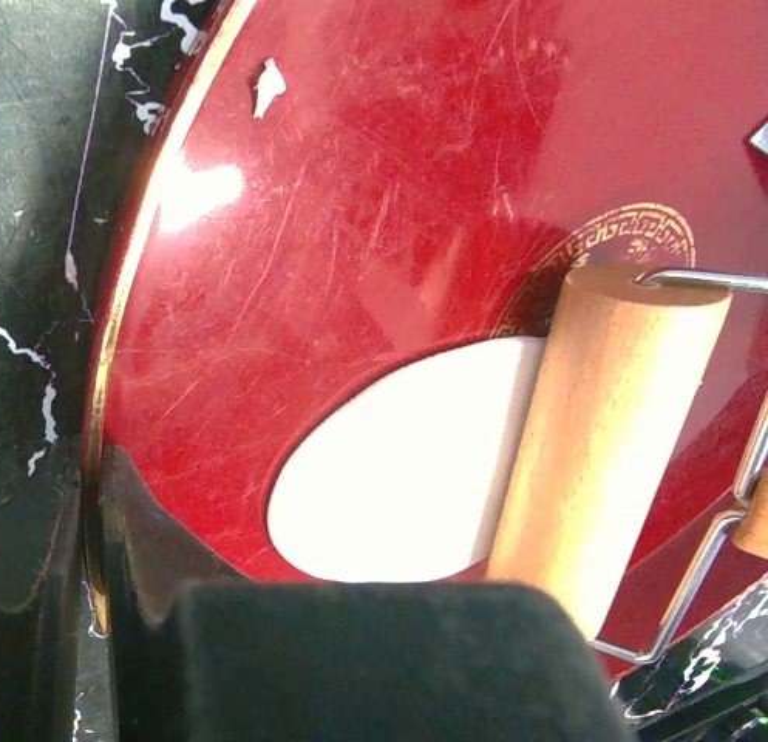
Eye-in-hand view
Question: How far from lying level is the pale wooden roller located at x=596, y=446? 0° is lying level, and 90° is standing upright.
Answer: 3 degrees.

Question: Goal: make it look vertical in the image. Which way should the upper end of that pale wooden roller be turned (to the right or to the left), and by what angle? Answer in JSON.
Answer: {"turn": "left", "degrees": 18}

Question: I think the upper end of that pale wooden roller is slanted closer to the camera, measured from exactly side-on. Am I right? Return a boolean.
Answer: True

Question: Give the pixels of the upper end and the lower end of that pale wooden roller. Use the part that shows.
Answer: x=653, y=267 and x=540, y=618

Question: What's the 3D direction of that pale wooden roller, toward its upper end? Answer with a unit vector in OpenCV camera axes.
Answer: x=0.11, y=-0.88, z=-0.46

